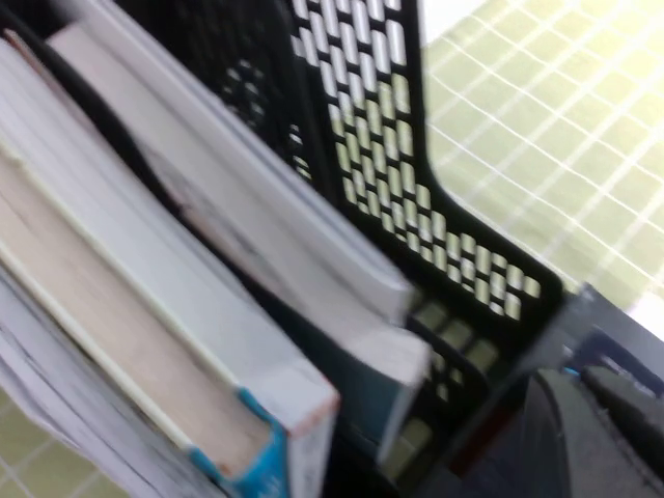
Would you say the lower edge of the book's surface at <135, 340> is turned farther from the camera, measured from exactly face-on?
nope
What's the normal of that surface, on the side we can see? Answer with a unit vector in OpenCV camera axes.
x=0.09, y=-0.57, z=-0.82
